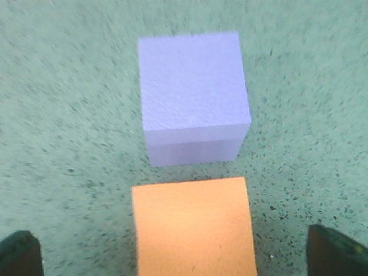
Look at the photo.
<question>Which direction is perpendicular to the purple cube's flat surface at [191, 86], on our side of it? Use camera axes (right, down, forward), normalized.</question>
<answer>[0.01, -0.38, -0.92]</answer>
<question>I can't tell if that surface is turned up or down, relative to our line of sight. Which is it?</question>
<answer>Up</answer>
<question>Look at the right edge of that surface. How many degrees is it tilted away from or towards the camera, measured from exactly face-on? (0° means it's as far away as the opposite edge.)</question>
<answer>Away by 2°</answer>
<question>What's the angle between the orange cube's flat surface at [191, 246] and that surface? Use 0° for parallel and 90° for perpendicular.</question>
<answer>2°</answer>
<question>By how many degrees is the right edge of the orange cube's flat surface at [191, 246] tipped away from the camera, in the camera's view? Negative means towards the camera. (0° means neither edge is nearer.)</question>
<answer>1</answer>
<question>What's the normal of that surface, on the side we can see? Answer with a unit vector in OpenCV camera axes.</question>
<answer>[0.00, -0.40, -0.91]</answer>
